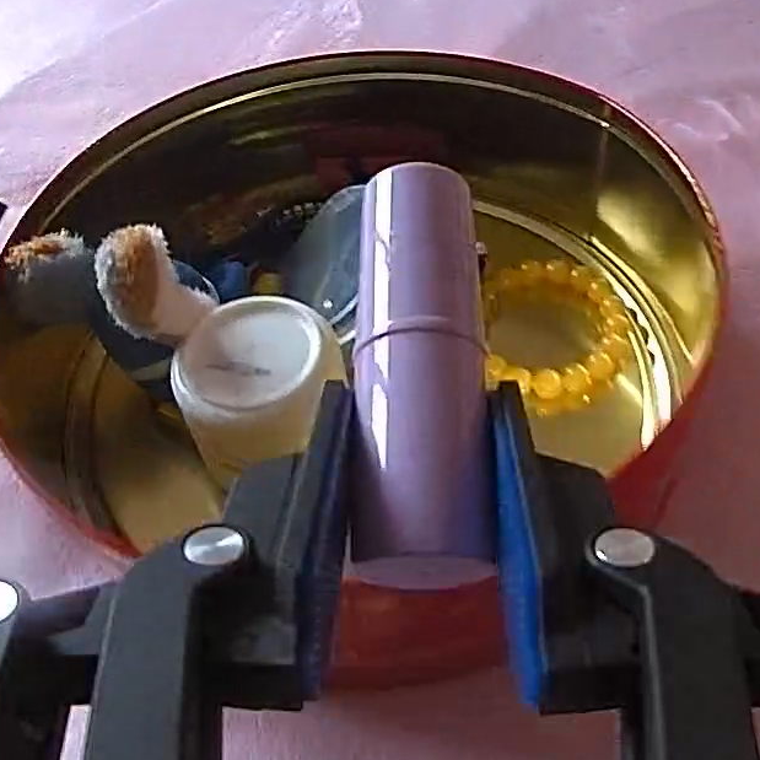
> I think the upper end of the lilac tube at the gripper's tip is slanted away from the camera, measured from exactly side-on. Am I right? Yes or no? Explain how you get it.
Ends: upper [415, 163]; lower [427, 587]
Axis, lower to upper (right, down, forward): (0.01, -0.87, 0.49)
Result: Yes
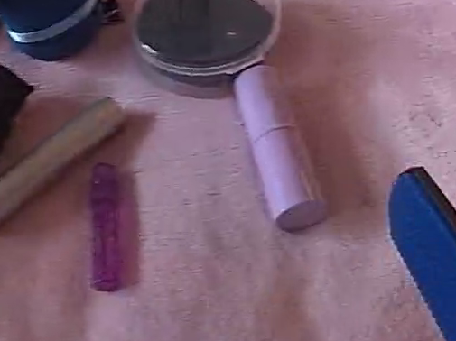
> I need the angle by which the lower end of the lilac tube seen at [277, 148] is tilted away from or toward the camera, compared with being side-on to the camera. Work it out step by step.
Ends: lower [305, 228]; upper [247, 69]
Axis, upper to lower (right, down, forward): (0.24, 0.81, -0.54)
Result: 34 degrees toward
